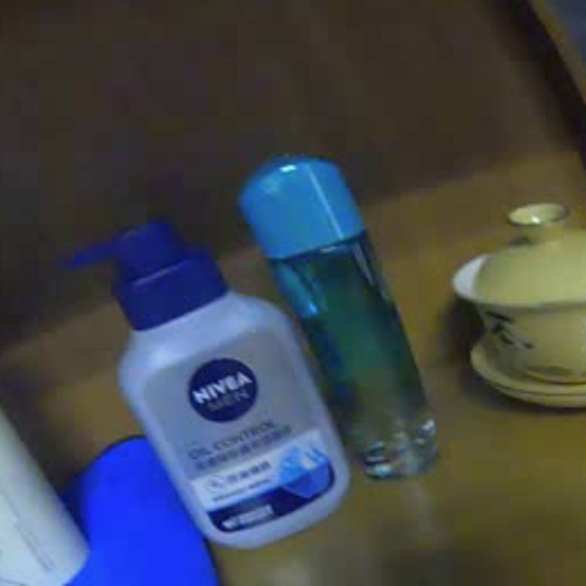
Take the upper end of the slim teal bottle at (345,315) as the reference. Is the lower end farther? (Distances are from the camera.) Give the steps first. Ends: lower (400,476); upper (274,159)
Axis, upper to lower (right, down, forward): [0.32, 0.90, 0.31]
Result: yes
